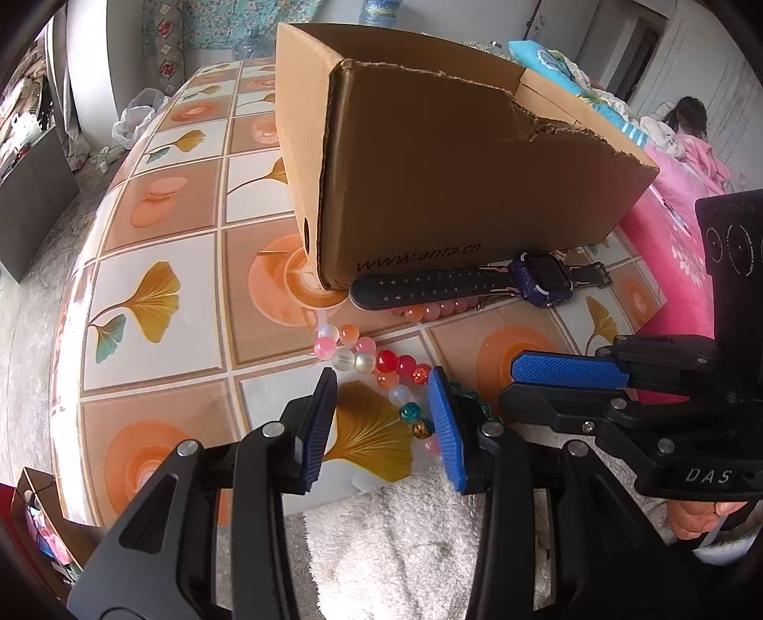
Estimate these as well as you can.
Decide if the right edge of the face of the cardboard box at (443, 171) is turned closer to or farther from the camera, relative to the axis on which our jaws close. Farther from the camera.
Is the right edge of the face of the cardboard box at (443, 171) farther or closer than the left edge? Farther.
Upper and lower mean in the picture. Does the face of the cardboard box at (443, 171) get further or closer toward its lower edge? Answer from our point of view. Further.
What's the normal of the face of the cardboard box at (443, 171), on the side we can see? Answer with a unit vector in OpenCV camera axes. [0.32, 0.86, -0.40]
